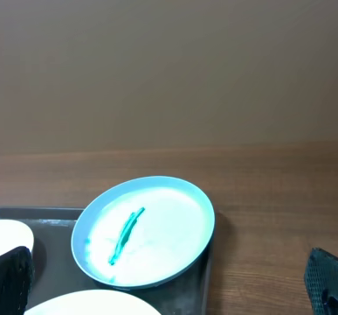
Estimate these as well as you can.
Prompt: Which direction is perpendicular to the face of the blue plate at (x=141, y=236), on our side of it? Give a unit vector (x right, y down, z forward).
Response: [-0.14, -0.81, -0.56]

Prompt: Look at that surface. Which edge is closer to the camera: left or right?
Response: right

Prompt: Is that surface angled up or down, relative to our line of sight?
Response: up

